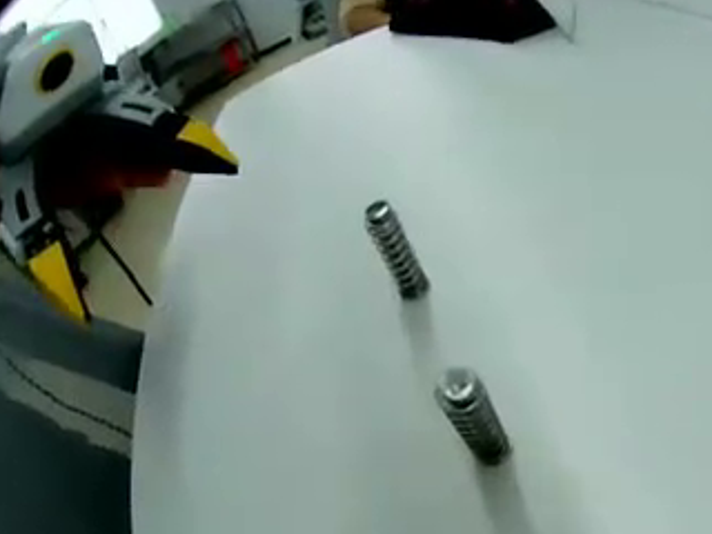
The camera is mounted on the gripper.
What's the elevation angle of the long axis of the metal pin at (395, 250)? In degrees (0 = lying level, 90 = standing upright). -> 89°
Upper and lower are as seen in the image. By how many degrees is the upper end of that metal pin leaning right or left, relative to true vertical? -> left by 1°
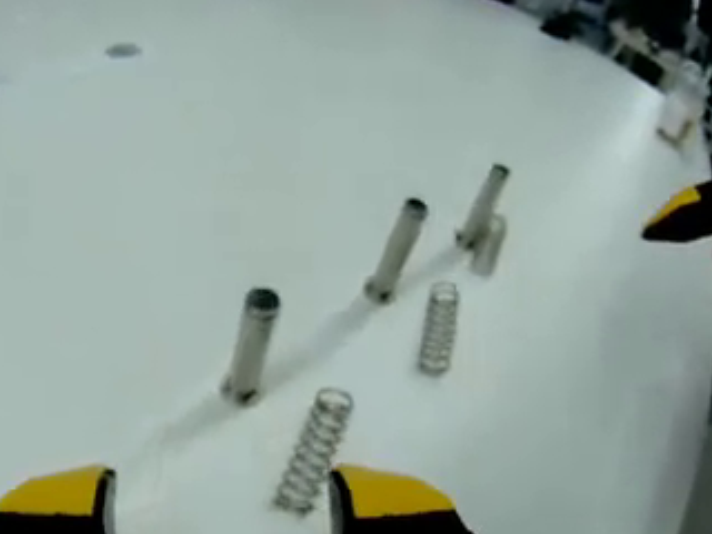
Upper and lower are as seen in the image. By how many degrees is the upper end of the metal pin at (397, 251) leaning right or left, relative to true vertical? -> left by 1°
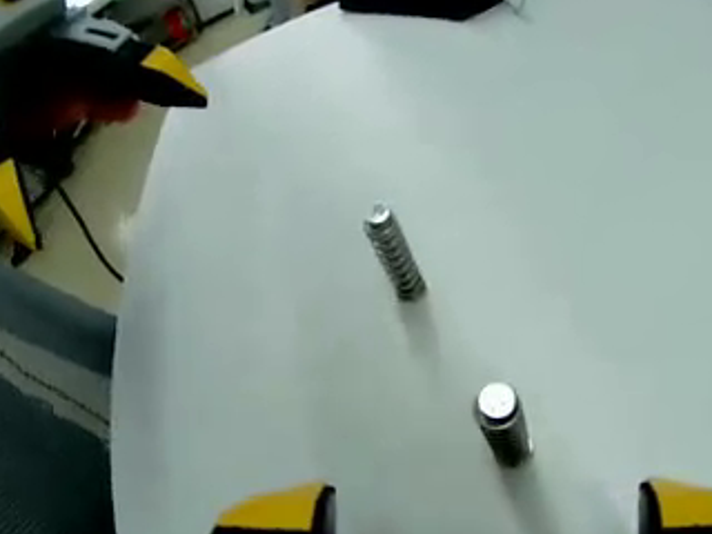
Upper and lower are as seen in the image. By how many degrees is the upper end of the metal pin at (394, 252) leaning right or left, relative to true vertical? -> left by 1°
